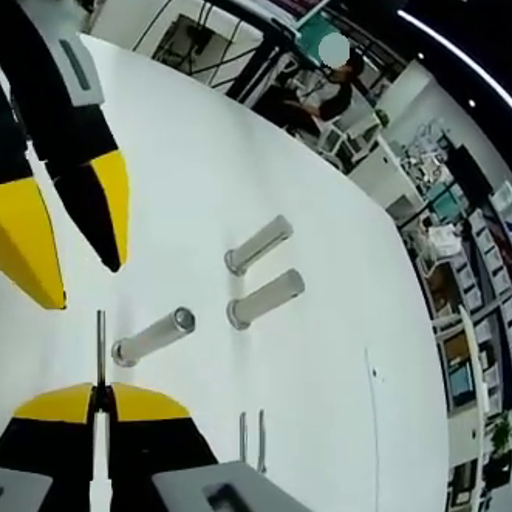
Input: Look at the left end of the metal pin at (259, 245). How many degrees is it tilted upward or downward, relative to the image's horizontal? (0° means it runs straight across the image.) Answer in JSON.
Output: {"direction": "down", "degrees": 38}
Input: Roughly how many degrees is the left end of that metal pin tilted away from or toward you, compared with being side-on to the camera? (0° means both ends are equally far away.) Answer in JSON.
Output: {"direction": "away", "degrees": 30}
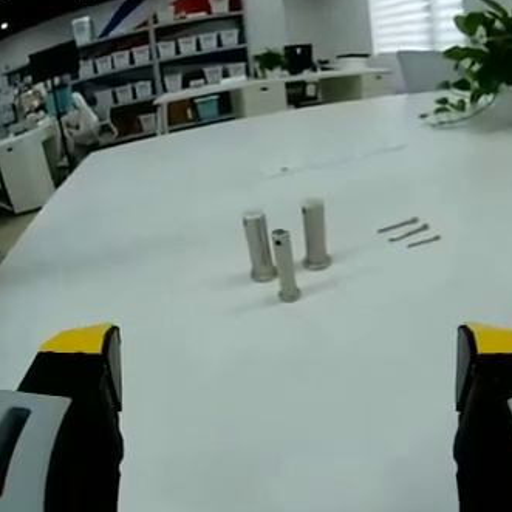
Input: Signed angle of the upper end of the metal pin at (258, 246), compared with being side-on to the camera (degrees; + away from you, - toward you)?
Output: -31
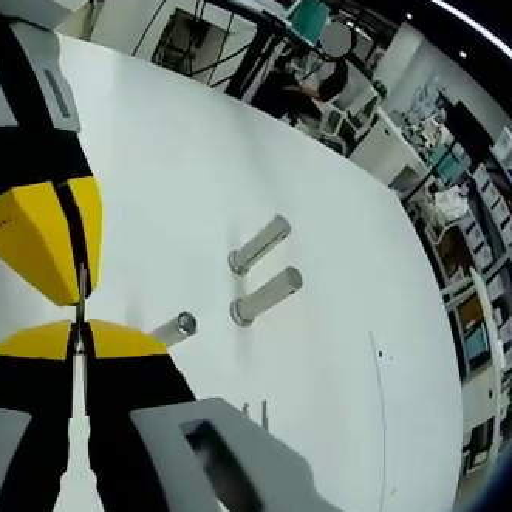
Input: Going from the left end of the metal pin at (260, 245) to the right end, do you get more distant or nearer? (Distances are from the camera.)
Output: Nearer
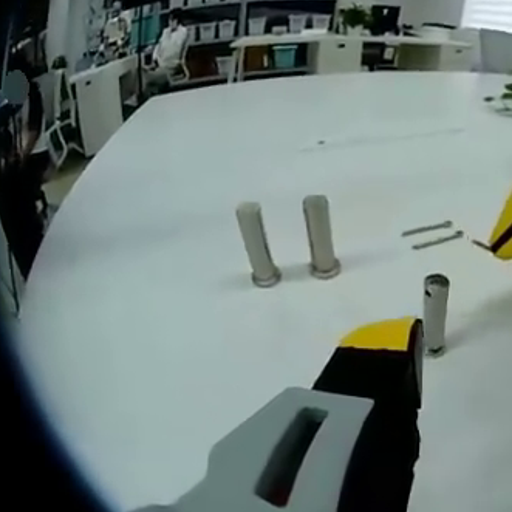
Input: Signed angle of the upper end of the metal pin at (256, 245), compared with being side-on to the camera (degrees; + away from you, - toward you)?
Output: -36
